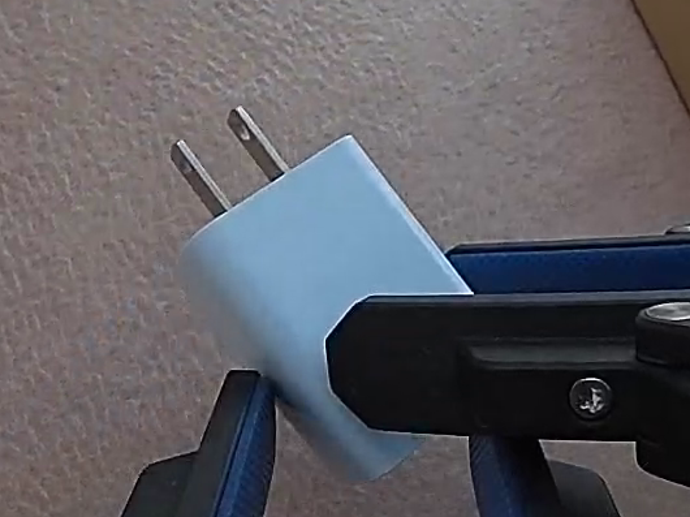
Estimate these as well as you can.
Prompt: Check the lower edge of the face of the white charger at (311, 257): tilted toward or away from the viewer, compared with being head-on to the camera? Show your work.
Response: Normal (right, down, forward): (0.24, -0.28, -0.93)
Result: Toward the viewer

